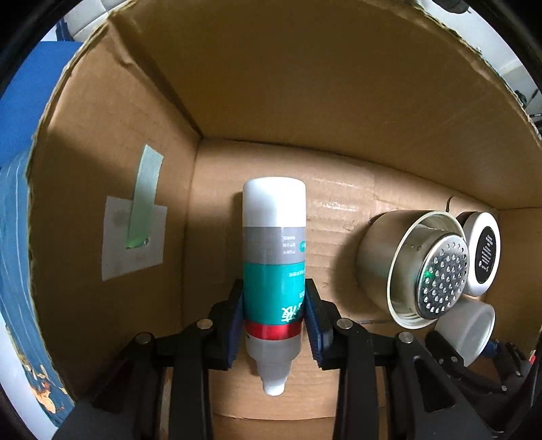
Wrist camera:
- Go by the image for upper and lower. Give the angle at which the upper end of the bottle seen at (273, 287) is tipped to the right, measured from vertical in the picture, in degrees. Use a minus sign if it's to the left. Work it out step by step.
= Ends: upper (274, 177); lower (272, 395)
Result: 0
